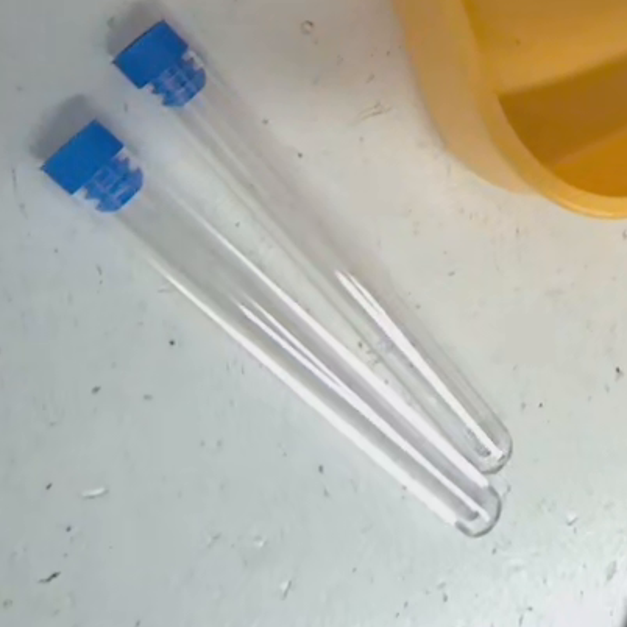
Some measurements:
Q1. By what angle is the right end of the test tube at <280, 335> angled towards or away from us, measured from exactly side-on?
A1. 18° away

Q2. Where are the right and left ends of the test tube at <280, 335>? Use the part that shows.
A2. <490, 530> and <68, 138>

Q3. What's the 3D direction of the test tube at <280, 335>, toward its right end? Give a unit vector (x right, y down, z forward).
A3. [0.71, 0.64, 0.30]

